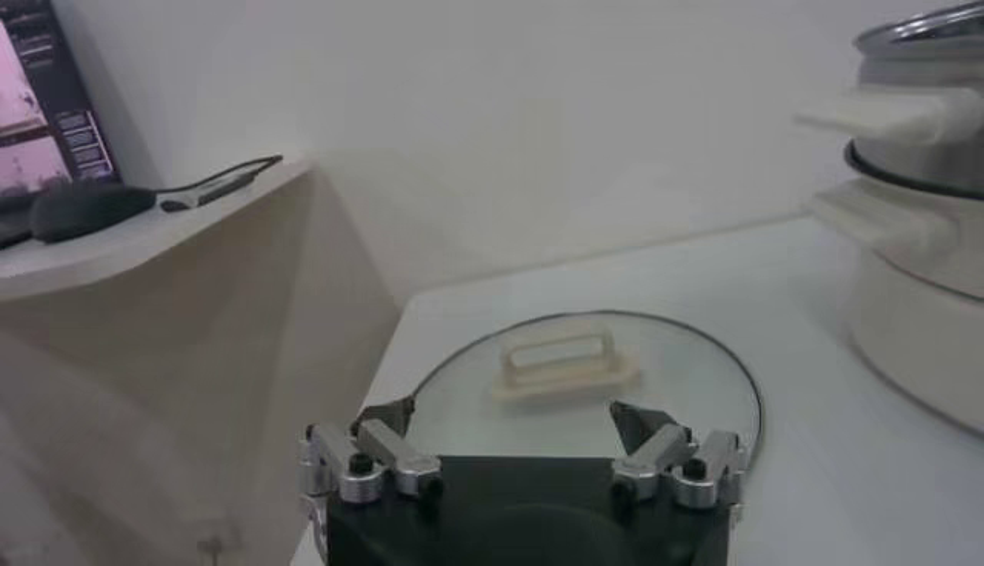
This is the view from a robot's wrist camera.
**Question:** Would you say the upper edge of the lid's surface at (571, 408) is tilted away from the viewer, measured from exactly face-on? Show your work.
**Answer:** Normal (right, down, forward): [-0.22, -0.88, -0.43]
Result: yes

